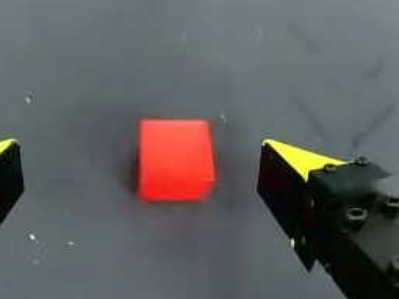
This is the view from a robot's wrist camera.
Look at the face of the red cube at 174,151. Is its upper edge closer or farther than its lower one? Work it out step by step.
Normal (right, down, forward): [0.19, -0.41, -0.89]
Result: Farther.
